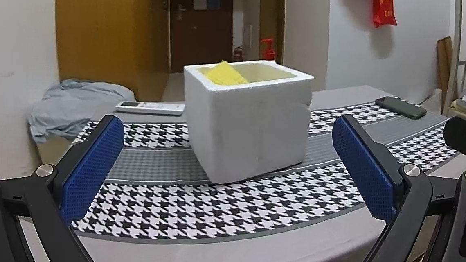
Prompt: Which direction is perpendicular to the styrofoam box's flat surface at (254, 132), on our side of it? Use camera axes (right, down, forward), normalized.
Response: x=0.39, y=0.41, z=-0.82

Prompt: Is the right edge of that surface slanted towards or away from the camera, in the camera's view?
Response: Away from the camera.

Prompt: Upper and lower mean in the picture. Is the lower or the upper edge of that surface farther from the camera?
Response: The lower edge.

